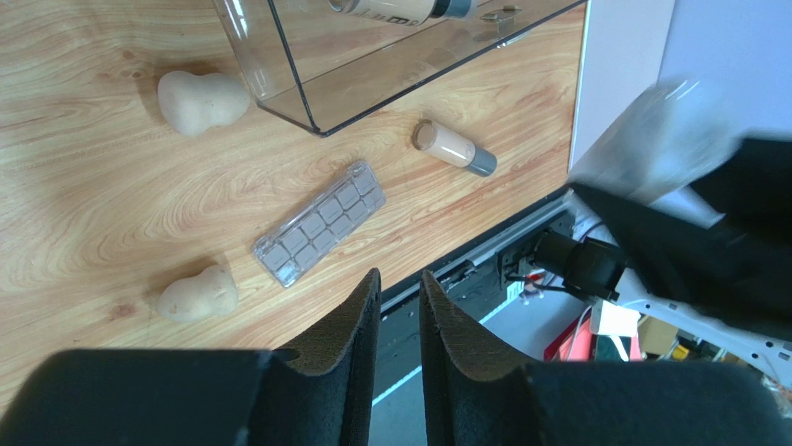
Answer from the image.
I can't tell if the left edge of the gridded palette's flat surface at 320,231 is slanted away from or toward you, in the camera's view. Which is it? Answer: toward
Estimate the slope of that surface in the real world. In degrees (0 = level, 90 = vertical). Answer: 1 deg
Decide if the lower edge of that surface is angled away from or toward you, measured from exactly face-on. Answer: away
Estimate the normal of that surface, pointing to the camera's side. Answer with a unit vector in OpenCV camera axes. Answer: [0.61, 0.33, -0.72]
